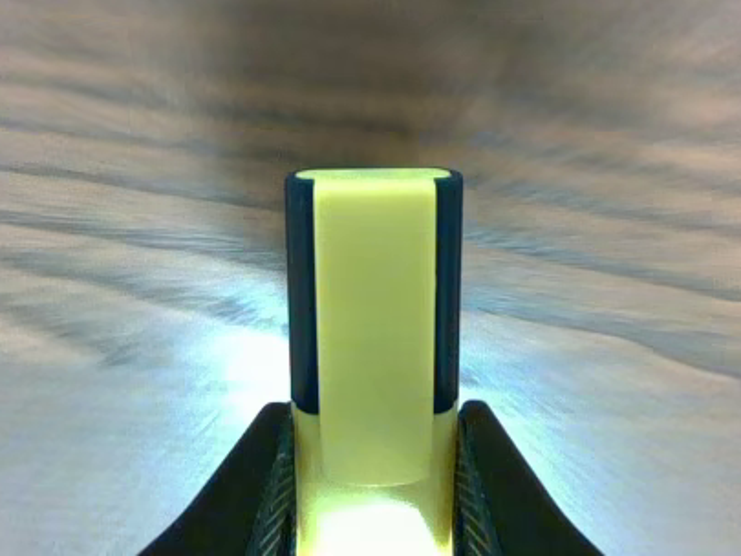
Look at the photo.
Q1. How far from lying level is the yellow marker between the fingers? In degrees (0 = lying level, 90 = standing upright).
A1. 3 degrees.

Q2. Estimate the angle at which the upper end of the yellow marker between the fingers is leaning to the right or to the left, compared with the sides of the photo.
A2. 0 degrees.

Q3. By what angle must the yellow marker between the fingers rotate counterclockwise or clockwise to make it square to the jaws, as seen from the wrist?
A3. Turn it clockwise by 1 degree.

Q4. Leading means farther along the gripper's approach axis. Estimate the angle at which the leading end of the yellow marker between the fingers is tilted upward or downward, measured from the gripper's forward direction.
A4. Upward by 73 degrees.

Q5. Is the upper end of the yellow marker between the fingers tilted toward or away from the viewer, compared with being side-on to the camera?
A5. Toward the viewer.

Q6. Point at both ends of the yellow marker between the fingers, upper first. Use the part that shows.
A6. (372, 169) and (371, 555)

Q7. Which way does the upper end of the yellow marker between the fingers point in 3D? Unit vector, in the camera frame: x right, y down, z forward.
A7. [0.00, -0.97, -0.23]

